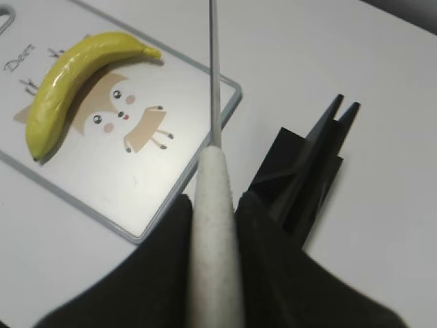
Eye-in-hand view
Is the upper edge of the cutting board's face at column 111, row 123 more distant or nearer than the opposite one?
More distant.
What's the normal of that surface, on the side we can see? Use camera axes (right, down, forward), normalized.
x=0.02, y=-0.27, z=-0.96
